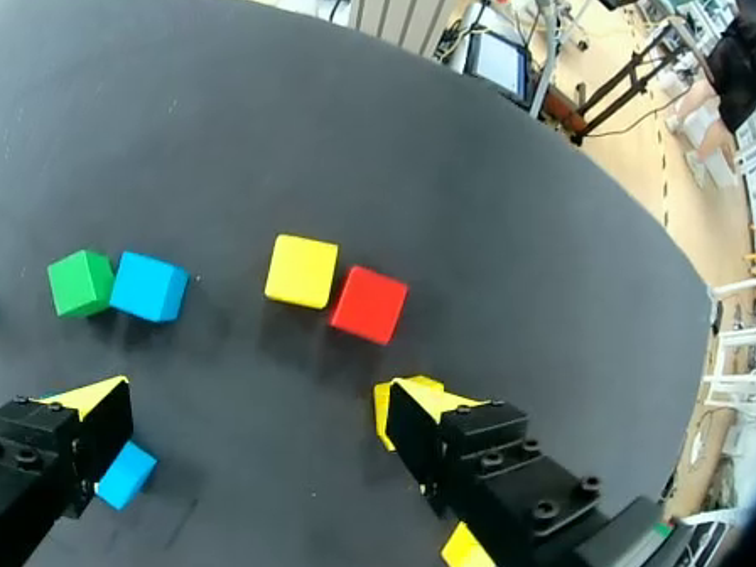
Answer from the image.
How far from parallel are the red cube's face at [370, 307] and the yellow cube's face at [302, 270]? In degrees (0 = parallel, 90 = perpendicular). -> 0 degrees.
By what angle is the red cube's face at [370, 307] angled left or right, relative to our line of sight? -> Right by 11 degrees.
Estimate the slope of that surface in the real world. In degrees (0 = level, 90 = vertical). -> 1 degree.
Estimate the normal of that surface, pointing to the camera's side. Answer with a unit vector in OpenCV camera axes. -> [0.21, -0.10, -0.97]
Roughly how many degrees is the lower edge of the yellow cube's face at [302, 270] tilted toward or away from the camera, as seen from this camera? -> Toward by 7 degrees.
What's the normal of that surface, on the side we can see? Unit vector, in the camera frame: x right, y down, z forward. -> [0.21, -0.09, -0.97]
